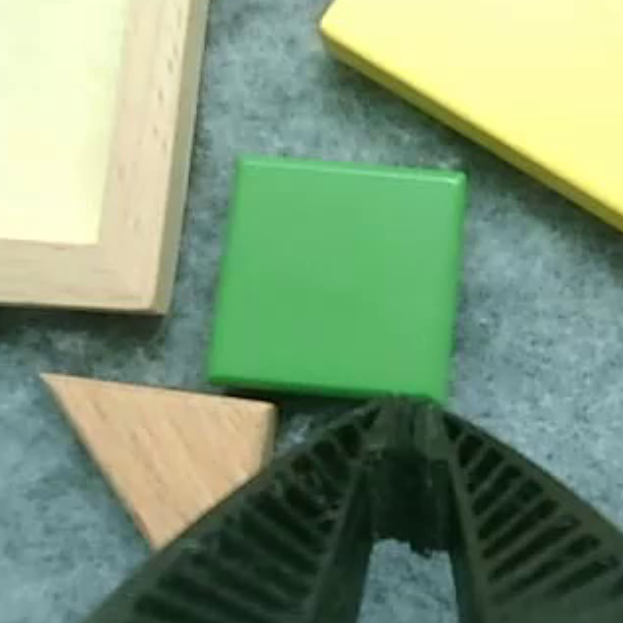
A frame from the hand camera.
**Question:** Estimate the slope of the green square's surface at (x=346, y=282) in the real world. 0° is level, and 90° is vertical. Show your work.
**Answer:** Normal (right, down, forward): (-0.19, -0.14, -0.97)
Up: (-0.16, -0.10, -0.98)
Result: 3°

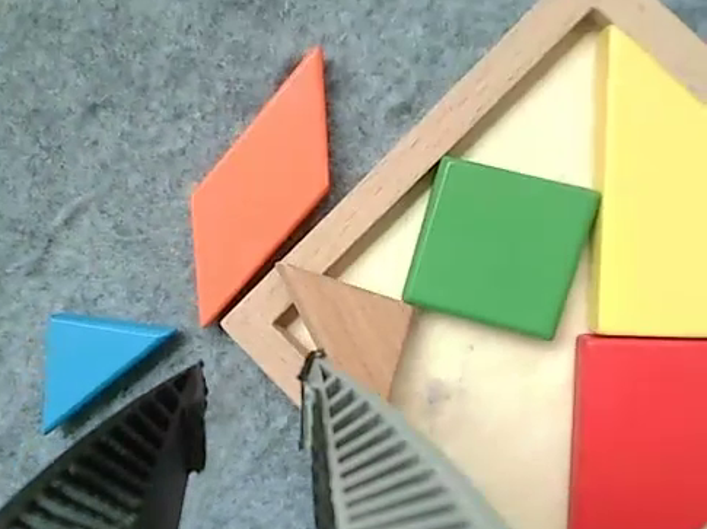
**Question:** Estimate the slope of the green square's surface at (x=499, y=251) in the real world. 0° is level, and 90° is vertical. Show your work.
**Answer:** Normal (right, down, forward): (-0.03, 0.03, -1.00)
Up: (-0.04, 0.04, -1.00)
Result: 1°

